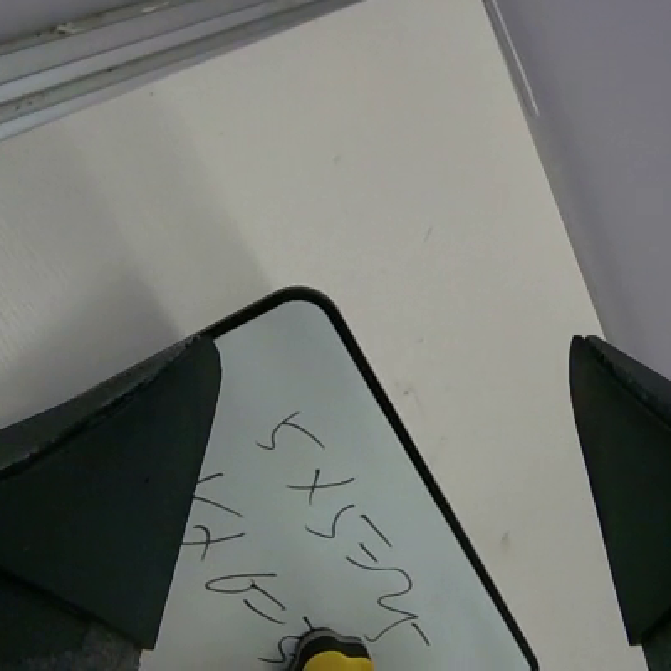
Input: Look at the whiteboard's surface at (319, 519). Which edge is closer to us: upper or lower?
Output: The upper edge.
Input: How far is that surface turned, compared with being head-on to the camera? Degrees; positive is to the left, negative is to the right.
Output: -3
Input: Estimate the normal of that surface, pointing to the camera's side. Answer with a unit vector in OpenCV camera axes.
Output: (0.05, 0.32, -0.95)
